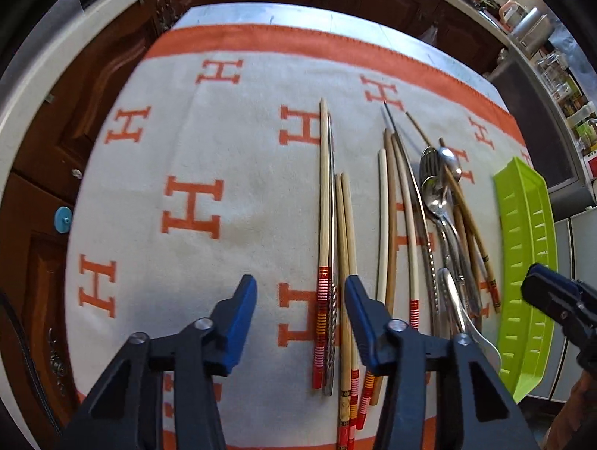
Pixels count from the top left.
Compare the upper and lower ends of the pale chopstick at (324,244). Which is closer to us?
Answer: lower
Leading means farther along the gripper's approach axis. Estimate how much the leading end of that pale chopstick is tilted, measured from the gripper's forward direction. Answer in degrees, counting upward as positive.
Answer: 60
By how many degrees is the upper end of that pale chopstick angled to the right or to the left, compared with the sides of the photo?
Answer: right by 1 degree
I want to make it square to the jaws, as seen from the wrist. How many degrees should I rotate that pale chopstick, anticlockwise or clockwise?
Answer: turn it anticlockwise by 3 degrees
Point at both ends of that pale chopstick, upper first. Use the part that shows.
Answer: (323,98) and (317,389)
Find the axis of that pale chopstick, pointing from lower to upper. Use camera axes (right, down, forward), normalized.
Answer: [0.04, -0.97, 0.25]
